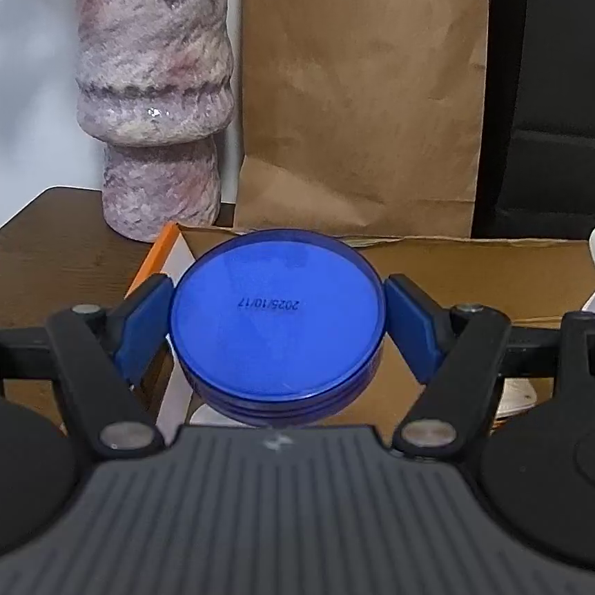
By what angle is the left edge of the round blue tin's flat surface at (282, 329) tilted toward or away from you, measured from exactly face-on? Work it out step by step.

Normal (right, down, forward): [-0.04, -0.59, -0.81]
Result: 4° away

